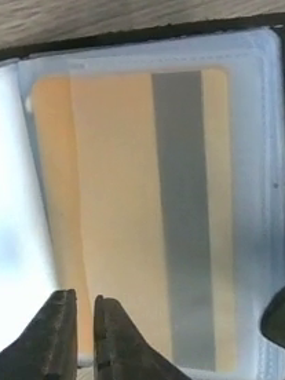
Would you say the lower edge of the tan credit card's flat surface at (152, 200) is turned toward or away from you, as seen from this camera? away
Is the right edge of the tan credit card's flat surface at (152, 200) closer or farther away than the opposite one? closer
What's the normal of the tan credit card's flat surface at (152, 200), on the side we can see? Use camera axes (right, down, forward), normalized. (-0.31, 0.30, -0.90)
